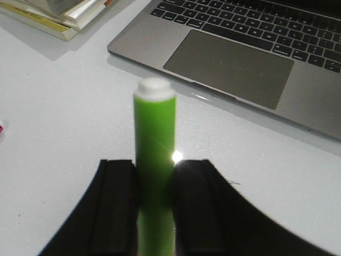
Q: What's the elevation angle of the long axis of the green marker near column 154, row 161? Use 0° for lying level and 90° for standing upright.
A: 60 degrees
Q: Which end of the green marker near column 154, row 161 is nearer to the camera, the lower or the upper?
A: upper
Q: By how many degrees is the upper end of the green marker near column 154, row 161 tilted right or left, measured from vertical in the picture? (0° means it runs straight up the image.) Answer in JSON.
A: {"direction": "left", "degrees": 1}
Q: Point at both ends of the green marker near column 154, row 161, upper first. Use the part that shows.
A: column 153, row 77 and column 156, row 255
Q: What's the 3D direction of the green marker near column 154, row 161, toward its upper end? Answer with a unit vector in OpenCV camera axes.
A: (0.01, -0.89, -0.46)
